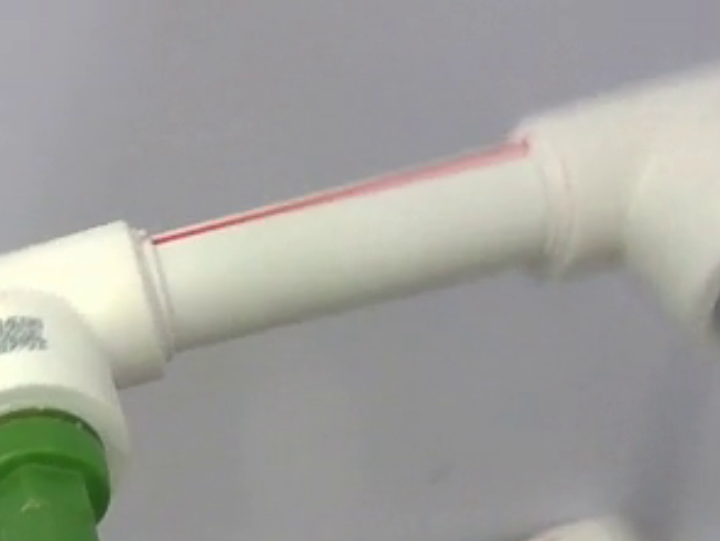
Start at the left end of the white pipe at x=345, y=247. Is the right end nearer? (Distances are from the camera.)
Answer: No
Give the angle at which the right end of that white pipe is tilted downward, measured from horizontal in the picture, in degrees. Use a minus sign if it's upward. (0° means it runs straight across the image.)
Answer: -15
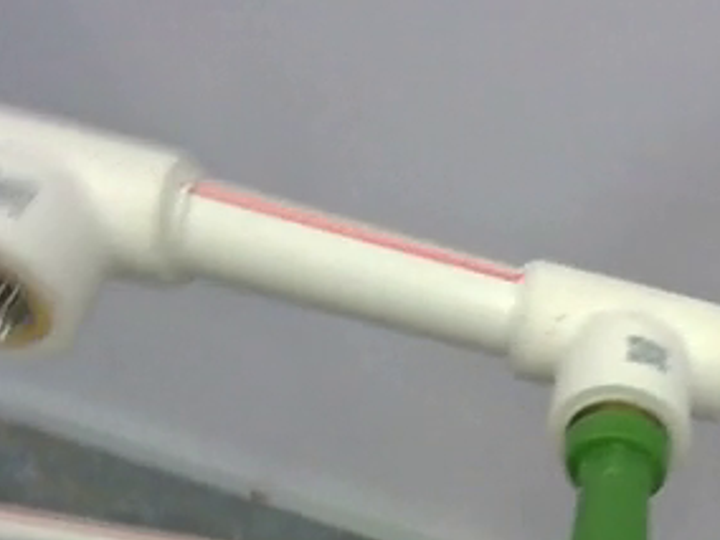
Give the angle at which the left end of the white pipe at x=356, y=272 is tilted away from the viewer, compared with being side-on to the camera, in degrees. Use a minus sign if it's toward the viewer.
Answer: 6
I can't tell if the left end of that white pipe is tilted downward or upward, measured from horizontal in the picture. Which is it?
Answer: Upward
